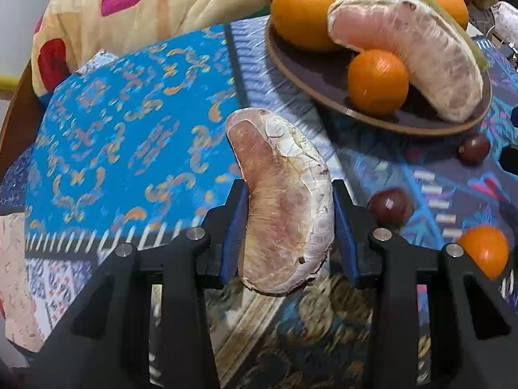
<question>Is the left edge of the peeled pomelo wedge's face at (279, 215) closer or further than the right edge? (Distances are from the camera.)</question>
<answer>further</answer>
